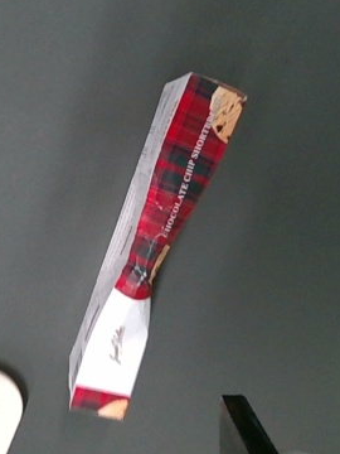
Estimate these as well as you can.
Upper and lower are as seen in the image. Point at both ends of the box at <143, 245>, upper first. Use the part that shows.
<208, 78> and <79, 411>

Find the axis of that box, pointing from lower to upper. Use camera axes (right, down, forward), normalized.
x=0.36, y=-0.92, z=-0.17

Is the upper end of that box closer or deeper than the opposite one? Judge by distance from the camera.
closer

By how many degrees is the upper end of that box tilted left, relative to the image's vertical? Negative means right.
-21

